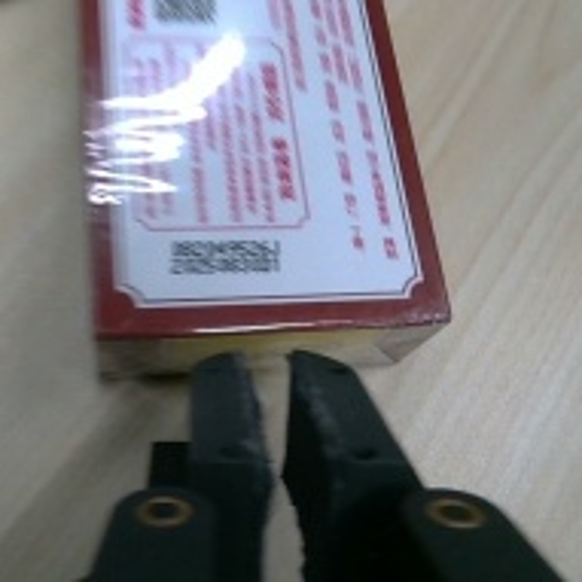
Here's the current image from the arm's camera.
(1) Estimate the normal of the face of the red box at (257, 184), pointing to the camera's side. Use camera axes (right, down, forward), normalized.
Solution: x=0.24, y=-0.39, z=-0.89
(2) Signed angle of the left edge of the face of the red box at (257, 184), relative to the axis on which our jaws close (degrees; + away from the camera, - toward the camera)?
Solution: -7
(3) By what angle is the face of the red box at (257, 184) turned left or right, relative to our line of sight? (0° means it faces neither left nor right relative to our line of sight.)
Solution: 13 degrees right
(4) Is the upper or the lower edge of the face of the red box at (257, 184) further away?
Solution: Upper
